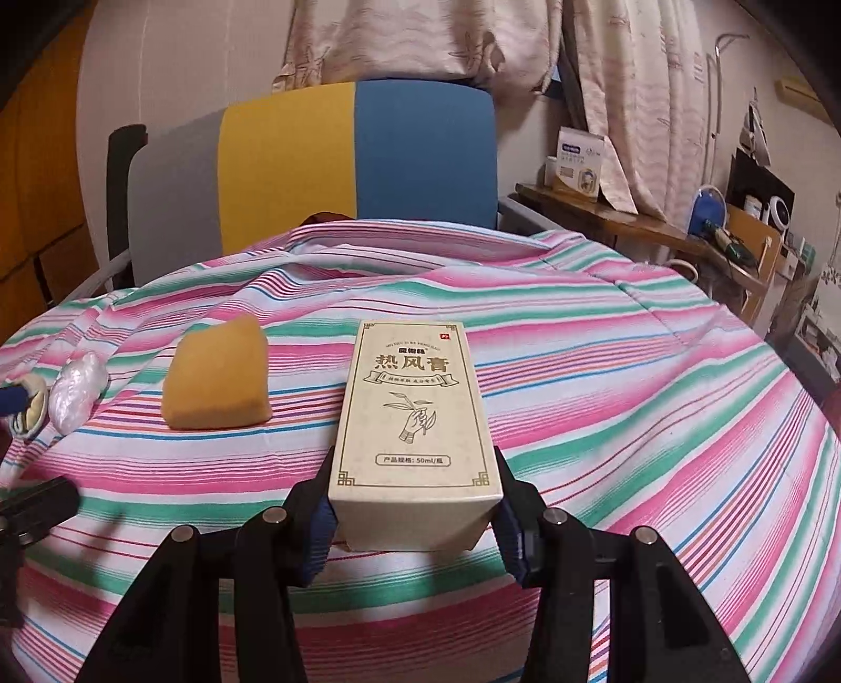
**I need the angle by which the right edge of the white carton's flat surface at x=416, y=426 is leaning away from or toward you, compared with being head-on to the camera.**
Away by 3 degrees.

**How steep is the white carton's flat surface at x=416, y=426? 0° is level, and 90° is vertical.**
1 degree.

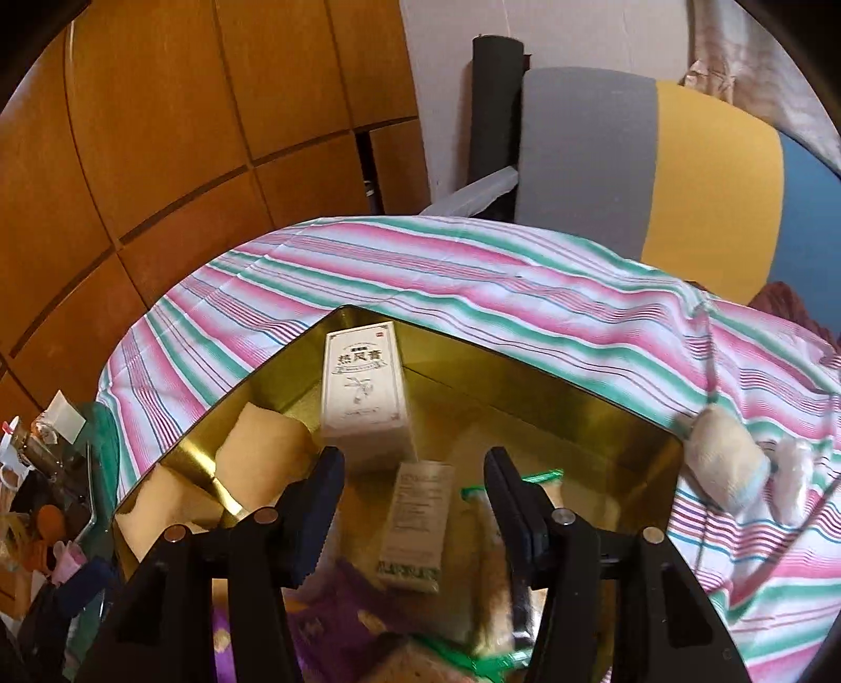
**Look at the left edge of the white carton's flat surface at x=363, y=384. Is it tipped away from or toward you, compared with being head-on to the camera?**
Away.

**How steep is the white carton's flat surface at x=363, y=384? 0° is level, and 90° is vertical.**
2 degrees.

